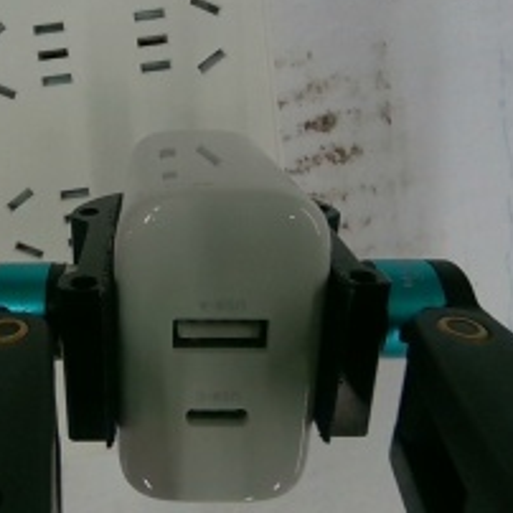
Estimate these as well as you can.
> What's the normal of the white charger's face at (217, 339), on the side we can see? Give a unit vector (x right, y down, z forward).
x=0.20, y=0.36, z=-0.91
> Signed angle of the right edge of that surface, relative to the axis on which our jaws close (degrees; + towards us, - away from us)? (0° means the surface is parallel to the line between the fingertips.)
0
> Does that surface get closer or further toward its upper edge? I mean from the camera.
closer
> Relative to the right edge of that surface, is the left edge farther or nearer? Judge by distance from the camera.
nearer
